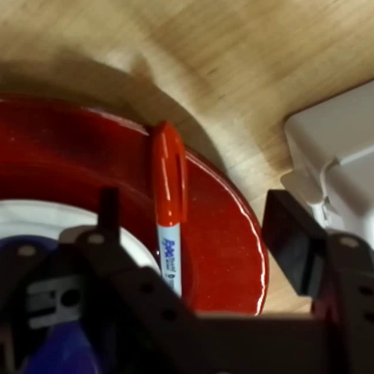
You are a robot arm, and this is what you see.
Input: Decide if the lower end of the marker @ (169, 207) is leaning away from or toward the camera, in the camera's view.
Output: Away
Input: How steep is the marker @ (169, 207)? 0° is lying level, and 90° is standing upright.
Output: 0°
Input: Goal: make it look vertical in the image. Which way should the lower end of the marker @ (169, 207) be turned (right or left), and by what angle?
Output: Turn it 1° left
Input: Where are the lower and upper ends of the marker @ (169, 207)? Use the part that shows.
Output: (170, 295) and (168, 121)
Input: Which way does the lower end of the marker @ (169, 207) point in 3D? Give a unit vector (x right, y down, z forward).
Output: [-0.02, 0.78, 0.62]
